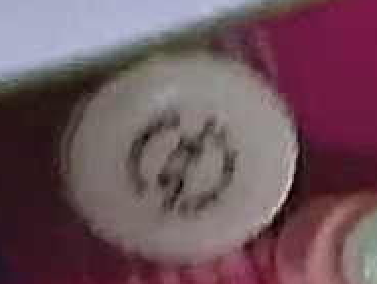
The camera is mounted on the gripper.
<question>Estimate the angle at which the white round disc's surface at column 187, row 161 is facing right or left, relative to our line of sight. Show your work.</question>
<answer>Normal (right, down, forward): (0.27, 0.00, -0.96)
Result: 15° right</answer>
